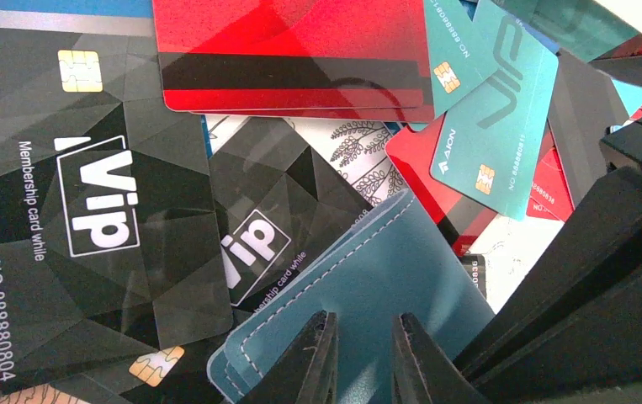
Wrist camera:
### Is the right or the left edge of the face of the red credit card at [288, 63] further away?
the right edge

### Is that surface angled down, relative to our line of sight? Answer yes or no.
no

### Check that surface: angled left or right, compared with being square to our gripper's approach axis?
right

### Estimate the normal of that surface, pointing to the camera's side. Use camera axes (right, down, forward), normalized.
[0.30, -0.10, -0.95]

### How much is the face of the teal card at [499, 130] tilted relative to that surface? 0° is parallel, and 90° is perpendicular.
5 degrees

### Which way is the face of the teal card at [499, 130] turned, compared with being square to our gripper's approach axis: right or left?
right

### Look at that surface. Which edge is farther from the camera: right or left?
the right edge

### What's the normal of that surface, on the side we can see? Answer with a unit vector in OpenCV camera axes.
[0.36, -0.06, -0.93]

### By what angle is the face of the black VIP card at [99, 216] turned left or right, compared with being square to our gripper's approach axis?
31 degrees right

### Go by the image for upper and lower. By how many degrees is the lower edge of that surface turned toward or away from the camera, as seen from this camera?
4 degrees toward the camera

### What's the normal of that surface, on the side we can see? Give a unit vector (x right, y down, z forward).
[0.34, -0.10, -0.93]

